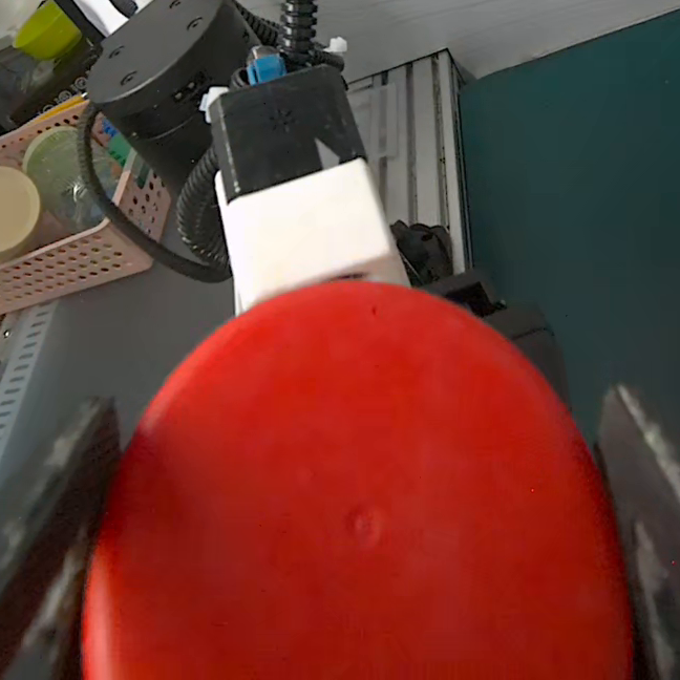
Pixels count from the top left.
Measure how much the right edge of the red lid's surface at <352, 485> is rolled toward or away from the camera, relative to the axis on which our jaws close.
away by 3°
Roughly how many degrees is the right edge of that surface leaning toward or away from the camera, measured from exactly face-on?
away by 4°
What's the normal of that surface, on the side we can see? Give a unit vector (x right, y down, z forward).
[0.05, -0.29, -0.96]
